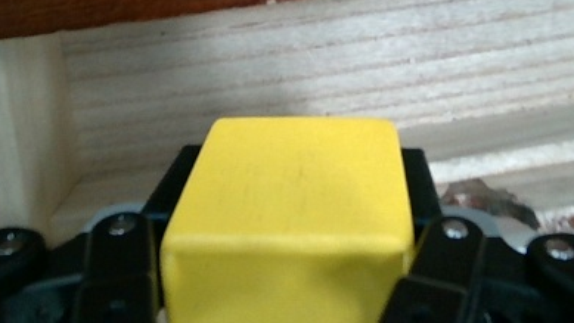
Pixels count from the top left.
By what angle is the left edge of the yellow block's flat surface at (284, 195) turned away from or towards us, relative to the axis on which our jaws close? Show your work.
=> Normal (right, down, forward): x=-0.05, y=-0.84, z=-0.54
Line between the fingertips: x=1.00, y=0.00, z=-0.09
Result: 0 degrees
